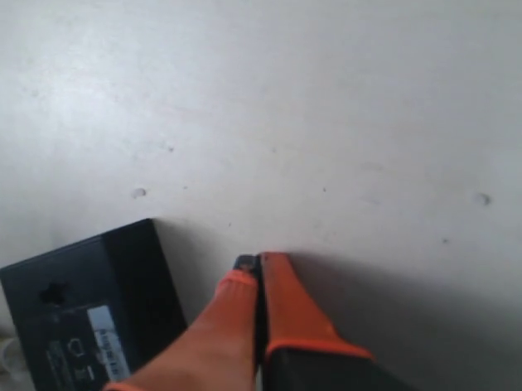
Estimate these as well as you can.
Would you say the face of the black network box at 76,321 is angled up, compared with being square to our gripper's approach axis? yep
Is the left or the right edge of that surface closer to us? the right edge
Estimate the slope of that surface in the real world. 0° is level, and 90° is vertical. 1°
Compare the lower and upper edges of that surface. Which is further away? the lower edge
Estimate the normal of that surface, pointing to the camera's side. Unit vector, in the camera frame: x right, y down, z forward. x=-0.40, y=0.17, z=-0.90
